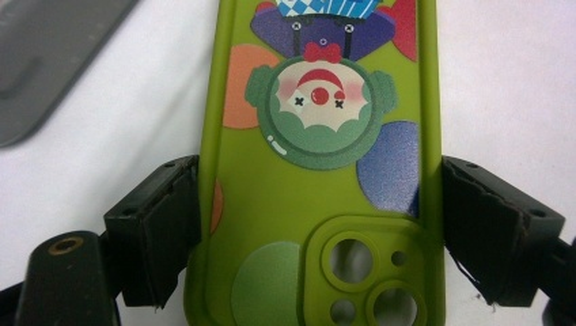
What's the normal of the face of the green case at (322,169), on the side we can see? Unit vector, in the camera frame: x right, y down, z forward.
x=-0.03, y=-0.20, z=-0.98
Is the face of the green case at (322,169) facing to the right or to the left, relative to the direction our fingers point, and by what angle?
2 degrees to the left
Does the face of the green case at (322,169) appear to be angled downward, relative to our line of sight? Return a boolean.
false
